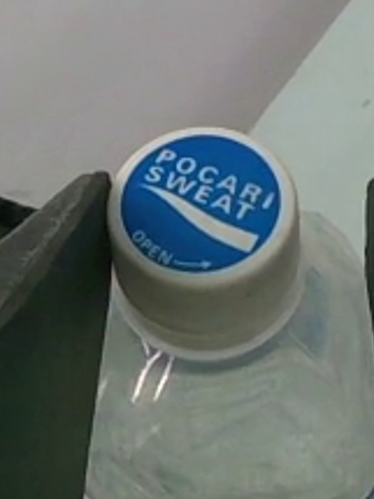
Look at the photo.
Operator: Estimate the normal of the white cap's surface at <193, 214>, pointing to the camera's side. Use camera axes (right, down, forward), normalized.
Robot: (-0.11, -0.30, -0.95)
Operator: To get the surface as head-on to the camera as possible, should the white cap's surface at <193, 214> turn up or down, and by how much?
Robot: turn it down by 20°
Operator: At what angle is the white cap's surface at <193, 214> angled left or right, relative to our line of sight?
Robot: left by 6°
